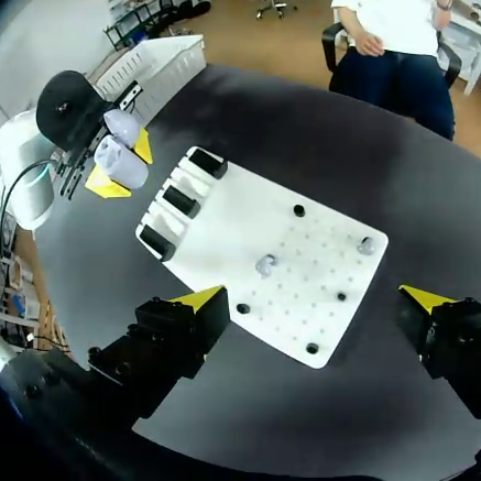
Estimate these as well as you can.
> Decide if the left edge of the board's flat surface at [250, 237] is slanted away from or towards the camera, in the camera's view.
away from the camera
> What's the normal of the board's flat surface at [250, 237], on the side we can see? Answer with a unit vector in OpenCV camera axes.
x=-0.35, y=-0.25, z=-0.90
